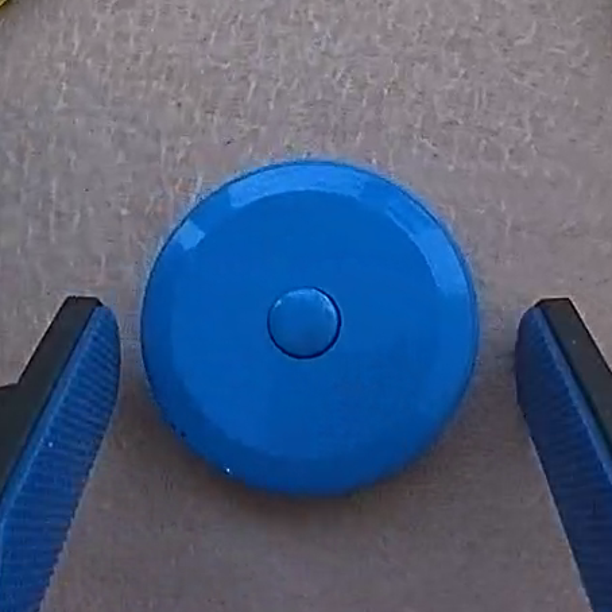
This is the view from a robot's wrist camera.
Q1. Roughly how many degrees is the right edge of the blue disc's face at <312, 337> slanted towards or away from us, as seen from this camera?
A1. towards by 5°

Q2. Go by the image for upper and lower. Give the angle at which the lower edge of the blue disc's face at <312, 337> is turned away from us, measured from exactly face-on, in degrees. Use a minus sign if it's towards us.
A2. 2

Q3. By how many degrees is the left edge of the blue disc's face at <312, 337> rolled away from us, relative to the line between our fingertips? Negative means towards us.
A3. 5

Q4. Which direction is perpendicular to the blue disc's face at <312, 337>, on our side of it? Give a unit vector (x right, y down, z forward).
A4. x=-0.10, y=0.00, z=-1.00

